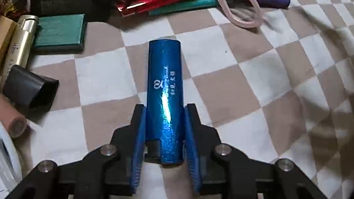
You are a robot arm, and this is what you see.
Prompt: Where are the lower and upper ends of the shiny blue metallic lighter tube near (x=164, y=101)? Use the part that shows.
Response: (x=167, y=163) and (x=162, y=39)

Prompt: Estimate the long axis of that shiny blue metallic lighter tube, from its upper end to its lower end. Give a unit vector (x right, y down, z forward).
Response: (0.06, 0.96, -0.28)

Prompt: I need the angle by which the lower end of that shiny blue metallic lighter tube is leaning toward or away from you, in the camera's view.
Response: Toward by 17°.

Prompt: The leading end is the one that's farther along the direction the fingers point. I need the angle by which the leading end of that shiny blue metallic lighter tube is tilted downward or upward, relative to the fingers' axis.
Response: Up by 47°.

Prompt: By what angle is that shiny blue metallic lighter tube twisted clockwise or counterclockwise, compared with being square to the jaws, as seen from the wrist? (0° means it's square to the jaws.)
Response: CCW by 2°.

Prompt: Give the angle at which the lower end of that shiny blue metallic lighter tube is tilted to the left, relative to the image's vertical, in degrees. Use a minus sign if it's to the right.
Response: -2

